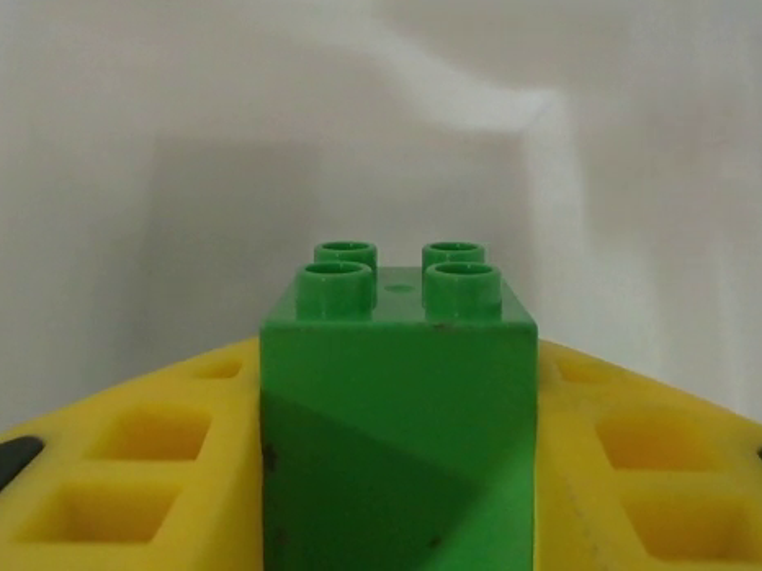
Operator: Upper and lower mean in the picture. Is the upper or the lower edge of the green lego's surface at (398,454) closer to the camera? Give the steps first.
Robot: Normal (right, down, forward): [-0.05, 0.22, -0.97]
Result: the upper edge
